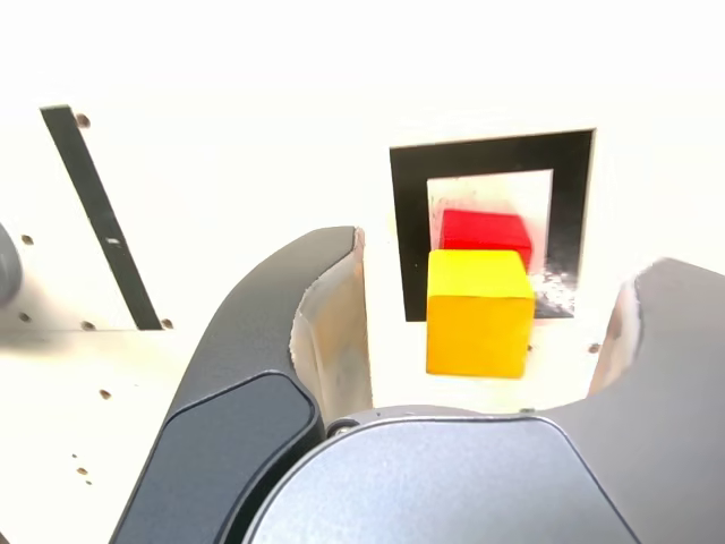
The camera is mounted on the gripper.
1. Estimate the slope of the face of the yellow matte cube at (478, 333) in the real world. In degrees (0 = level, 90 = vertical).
1°
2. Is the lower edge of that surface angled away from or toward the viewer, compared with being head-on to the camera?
away
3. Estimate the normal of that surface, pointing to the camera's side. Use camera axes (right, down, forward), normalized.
[-0.16, 0.47, -0.87]
